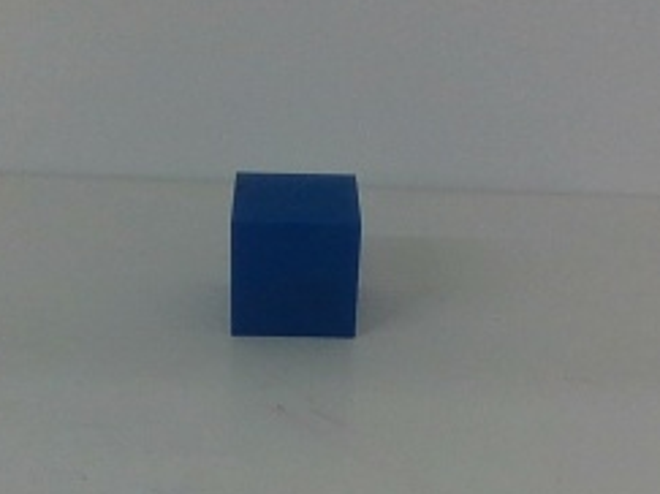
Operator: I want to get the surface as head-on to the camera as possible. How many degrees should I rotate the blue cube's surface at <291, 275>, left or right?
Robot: turn it 2° right
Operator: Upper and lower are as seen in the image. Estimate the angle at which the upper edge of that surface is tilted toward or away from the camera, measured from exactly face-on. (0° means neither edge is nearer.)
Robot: 32° toward
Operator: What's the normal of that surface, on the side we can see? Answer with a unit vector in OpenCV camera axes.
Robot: (0.00, 0.52, -0.86)
